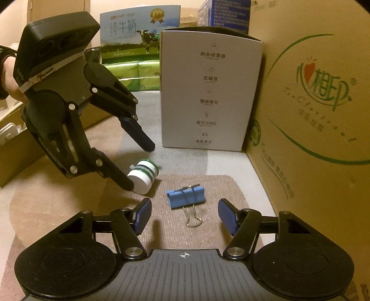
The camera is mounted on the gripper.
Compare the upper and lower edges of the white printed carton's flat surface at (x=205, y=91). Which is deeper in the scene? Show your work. Normal (right, down, forward): x=-0.04, y=0.58, z=-0.82
Result: lower
